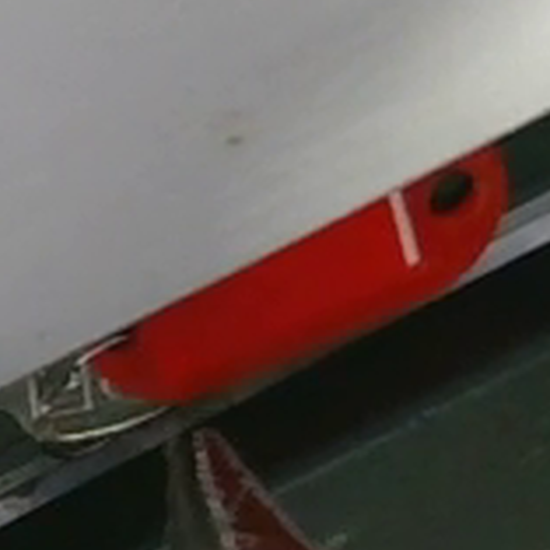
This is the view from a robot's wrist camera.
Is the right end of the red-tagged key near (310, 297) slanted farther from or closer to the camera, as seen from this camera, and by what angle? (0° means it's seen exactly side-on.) farther from the camera by 4°
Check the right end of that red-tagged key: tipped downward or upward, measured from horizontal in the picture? upward
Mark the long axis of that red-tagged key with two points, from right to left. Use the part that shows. (521, 200) and (106, 391)
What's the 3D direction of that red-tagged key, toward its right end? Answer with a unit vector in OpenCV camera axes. x=0.91, y=-0.42, z=0.06
